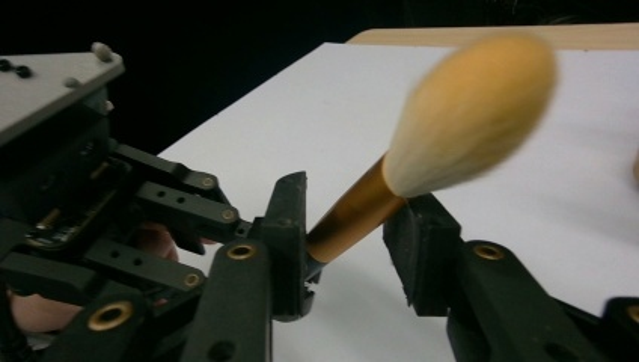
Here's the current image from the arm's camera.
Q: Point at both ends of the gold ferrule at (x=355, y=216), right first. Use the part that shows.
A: (x=400, y=177) and (x=310, y=255)
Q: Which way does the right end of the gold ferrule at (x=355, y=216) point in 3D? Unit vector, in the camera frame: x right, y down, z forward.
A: (0.52, -0.58, -0.63)
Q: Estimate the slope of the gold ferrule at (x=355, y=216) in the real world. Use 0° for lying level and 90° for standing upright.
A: 39 deg
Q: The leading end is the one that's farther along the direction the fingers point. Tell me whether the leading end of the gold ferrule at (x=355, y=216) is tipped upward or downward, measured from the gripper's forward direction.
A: downward
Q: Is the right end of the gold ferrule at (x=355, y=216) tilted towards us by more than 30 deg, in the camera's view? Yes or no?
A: yes
